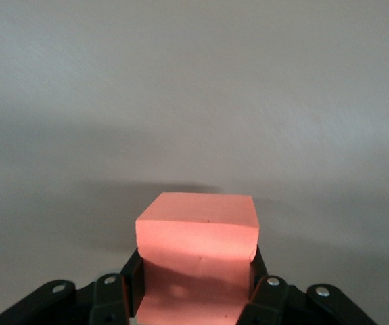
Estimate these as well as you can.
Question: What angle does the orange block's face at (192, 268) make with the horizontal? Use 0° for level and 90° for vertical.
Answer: 7°

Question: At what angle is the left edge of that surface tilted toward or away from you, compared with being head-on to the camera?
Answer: away from me by 7°

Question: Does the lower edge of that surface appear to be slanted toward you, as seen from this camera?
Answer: no

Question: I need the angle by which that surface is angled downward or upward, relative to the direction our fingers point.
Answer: downward by 6°

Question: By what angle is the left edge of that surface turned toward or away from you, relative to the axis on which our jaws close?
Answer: away from me by 1°

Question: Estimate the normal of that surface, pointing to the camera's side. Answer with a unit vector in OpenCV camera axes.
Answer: x=-0.10, y=0.19, z=-0.98

